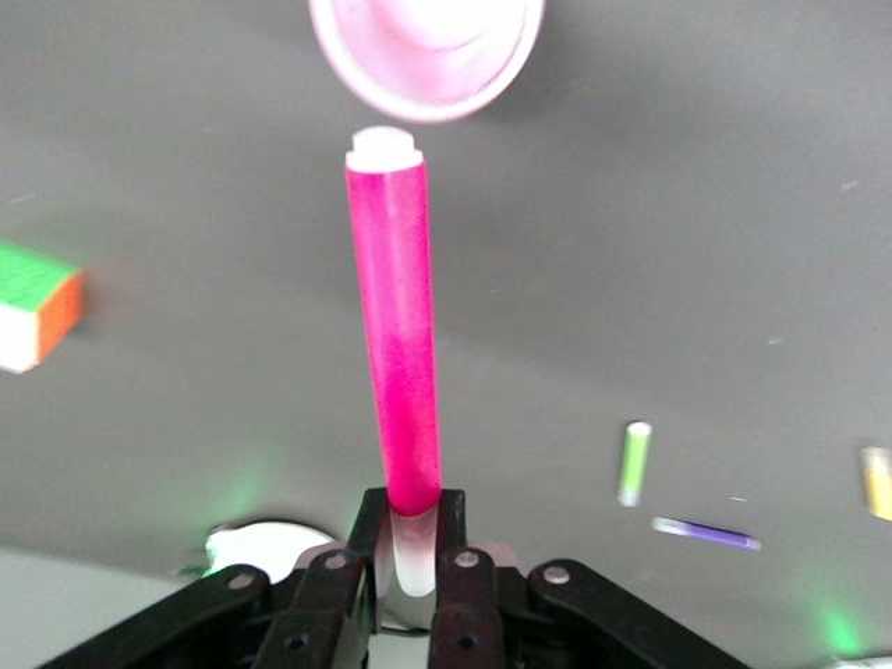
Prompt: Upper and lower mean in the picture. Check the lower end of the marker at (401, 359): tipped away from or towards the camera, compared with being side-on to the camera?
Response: Away.

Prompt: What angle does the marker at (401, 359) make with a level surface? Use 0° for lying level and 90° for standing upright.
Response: 8°.

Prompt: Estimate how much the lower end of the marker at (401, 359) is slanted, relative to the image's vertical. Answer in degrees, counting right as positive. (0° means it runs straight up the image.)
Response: 5

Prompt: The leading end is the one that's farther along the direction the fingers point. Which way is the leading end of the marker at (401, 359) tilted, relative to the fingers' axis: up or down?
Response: Down.

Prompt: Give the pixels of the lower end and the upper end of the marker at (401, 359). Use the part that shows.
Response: (422, 595) and (381, 127)

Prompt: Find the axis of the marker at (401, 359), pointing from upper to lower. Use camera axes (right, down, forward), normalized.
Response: x=0.03, y=0.84, z=0.54

